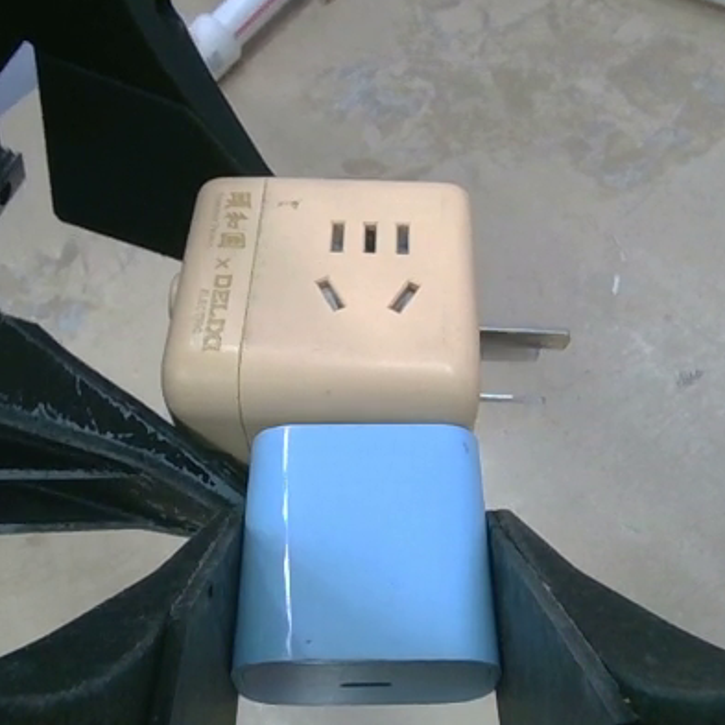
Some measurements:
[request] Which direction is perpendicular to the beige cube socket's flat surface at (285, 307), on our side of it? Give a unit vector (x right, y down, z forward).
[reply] [-0.01, -0.56, -0.83]
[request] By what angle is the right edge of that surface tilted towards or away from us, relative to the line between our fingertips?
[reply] 0 deg
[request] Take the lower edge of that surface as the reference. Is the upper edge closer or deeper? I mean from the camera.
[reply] deeper
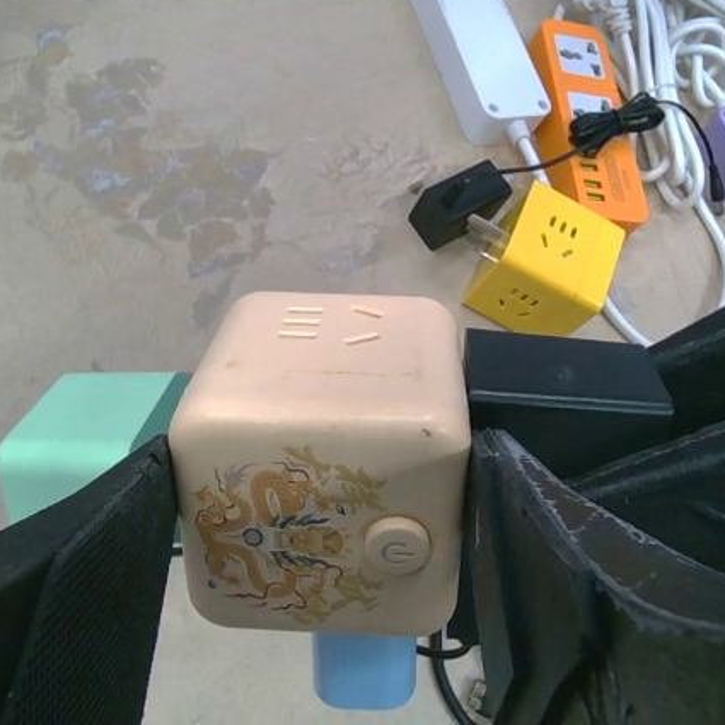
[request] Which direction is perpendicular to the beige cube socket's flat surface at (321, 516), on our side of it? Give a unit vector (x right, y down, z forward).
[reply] [-0.03, 0.42, -0.91]
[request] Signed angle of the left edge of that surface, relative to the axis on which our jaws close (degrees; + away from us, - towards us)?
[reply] 2
